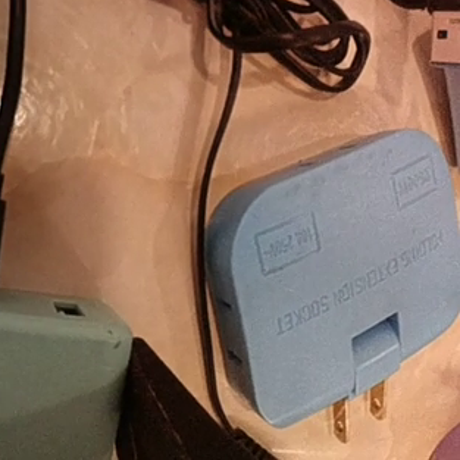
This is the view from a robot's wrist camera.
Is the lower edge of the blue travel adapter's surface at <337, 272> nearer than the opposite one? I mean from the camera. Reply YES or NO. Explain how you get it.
Normal (right, down, forward): (0.42, 0.09, -0.90)
Result: NO
